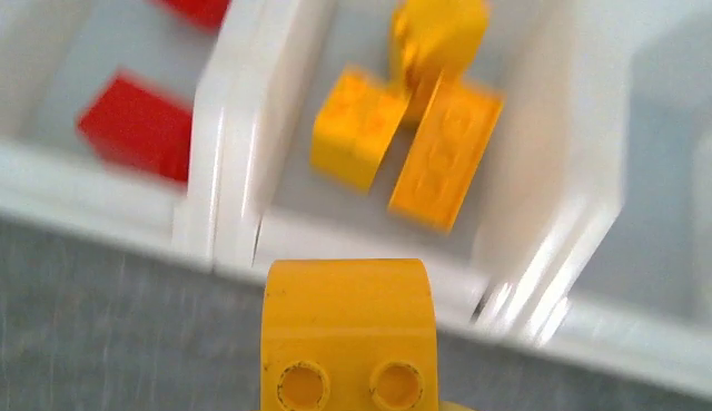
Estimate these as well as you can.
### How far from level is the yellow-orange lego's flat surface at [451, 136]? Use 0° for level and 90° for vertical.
10 degrees

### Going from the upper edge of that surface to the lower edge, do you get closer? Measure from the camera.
Yep

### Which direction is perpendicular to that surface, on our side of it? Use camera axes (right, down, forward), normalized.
(-0.01, -0.29, -0.96)

